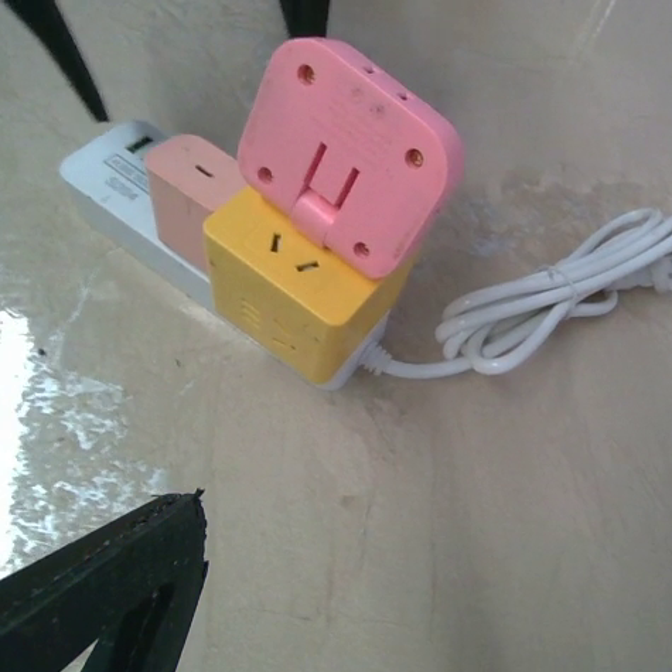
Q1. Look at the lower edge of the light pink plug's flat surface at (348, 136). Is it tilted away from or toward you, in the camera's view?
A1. Away.

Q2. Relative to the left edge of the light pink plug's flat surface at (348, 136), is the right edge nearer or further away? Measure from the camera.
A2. Nearer.

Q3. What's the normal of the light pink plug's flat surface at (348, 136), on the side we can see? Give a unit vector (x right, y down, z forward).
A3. (-0.51, 0.45, -0.73)

